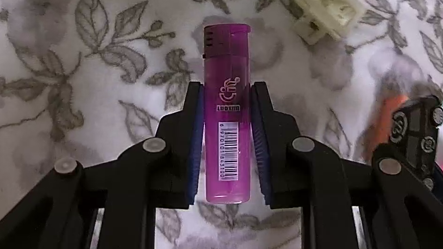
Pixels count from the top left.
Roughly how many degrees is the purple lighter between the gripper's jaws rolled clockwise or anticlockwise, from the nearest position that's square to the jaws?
2 degrees anticlockwise
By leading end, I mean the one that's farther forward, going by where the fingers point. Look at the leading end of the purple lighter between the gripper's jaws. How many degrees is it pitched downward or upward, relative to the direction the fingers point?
59 degrees up
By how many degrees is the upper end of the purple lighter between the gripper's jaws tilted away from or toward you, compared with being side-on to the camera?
4 degrees toward
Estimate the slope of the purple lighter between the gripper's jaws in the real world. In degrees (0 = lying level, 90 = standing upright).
4 degrees
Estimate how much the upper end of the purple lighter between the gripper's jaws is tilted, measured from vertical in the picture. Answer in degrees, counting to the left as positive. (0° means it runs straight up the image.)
1
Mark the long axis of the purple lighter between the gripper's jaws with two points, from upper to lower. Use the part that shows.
(x=225, y=23) and (x=229, y=203)
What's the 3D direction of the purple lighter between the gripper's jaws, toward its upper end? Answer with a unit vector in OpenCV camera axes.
[-0.02, -0.99, -0.10]
